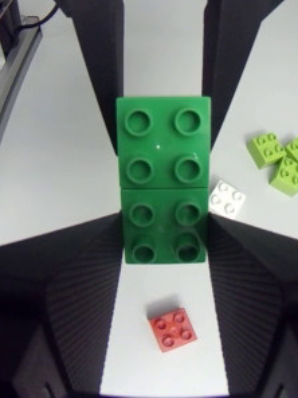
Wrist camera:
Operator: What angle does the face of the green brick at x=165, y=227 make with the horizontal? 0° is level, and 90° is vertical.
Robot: 42°
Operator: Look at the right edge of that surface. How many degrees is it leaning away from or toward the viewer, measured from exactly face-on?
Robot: 0°
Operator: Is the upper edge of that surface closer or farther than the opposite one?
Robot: closer
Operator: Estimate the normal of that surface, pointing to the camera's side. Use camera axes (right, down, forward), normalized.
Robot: [-0.05, 0.34, -0.94]
